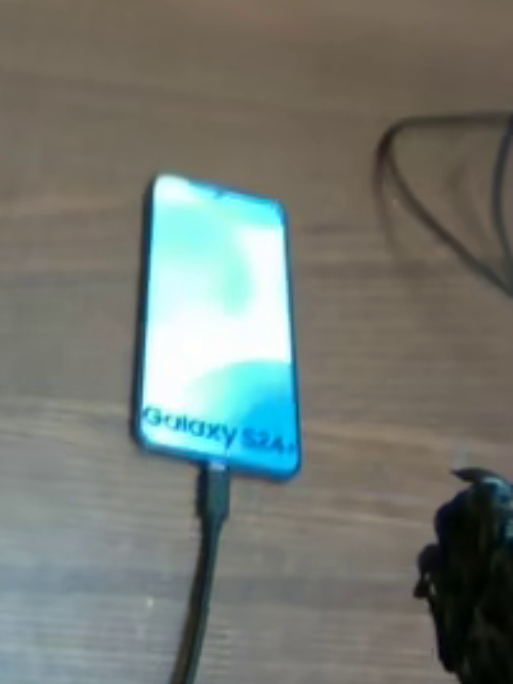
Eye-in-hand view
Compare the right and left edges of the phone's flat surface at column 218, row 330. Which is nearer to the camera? left
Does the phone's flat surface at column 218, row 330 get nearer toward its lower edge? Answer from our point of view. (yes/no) yes
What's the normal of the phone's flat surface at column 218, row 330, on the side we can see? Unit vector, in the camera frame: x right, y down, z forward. [0.42, -0.49, -0.76]
